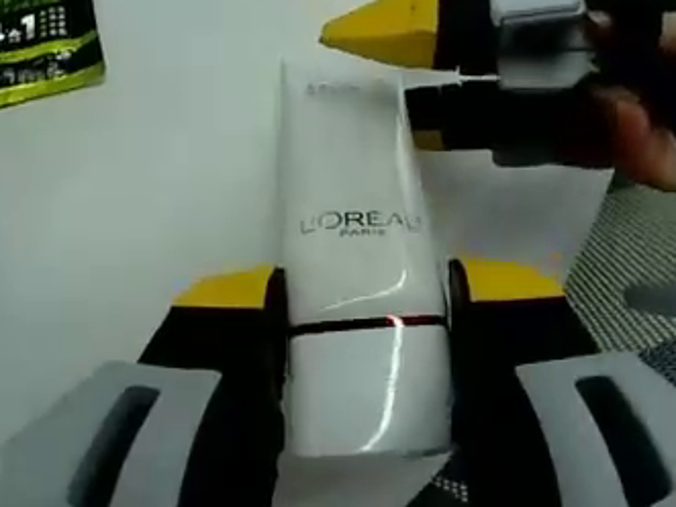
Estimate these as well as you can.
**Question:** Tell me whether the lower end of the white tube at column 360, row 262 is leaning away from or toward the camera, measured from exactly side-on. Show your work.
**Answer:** Ends: lower column 380, row 458; upper column 342, row 61
Axis, upper to lower (right, down, forward): (0.05, 0.90, -0.43)
Result: Toward

